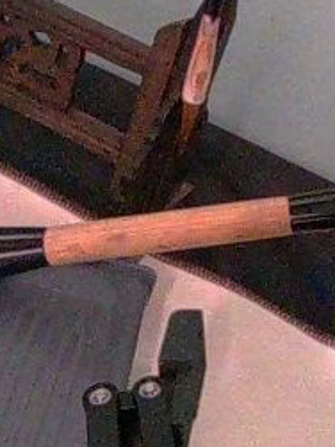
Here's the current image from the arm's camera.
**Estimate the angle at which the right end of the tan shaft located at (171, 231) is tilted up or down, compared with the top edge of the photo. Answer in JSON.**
{"direction": "up", "degrees": 8}

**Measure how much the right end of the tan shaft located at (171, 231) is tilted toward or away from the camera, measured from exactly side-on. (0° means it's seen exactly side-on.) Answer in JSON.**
{"direction": "toward", "degrees": 12}

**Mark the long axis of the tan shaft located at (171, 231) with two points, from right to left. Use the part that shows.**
(289, 215) and (44, 248)

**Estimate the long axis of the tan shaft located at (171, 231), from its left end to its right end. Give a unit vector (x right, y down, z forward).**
[0.97, -0.12, -0.20]

